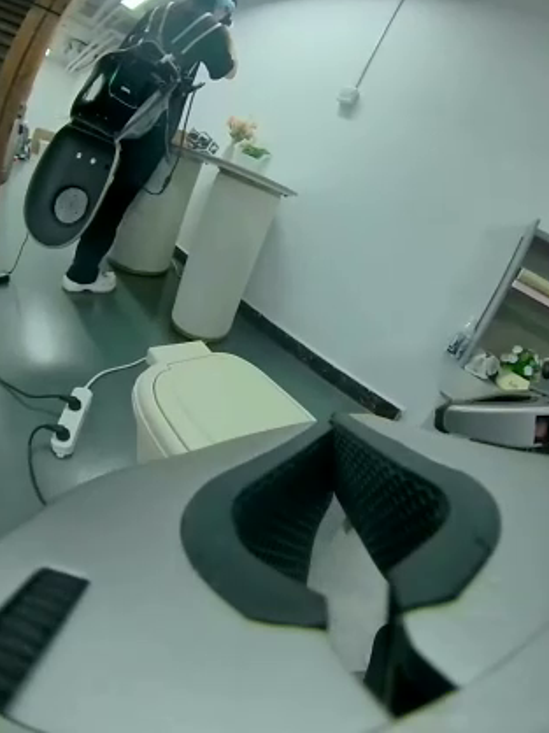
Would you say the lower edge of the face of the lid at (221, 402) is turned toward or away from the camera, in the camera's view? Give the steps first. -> Normal (right, down, forward): (0.33, -0.79, -0.52)
Result: Toward the camera.
